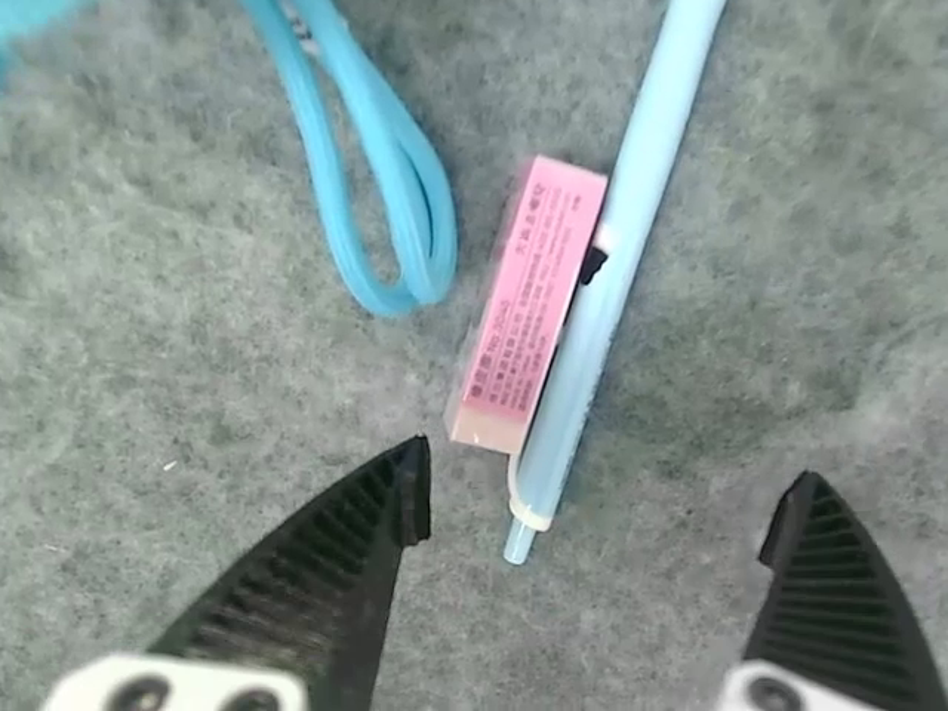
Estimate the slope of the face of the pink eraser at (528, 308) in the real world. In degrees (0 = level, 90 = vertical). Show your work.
Normal (right, down, forward): (0.11, 0.18, -0.98)
Up: (0.05, 0.19, -0.98)
Result: 3°
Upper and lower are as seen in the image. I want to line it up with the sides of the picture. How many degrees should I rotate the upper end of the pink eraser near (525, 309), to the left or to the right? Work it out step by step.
Ends: upper (570, 164); lower (482, 448)
Result: turn it to the left by 17°
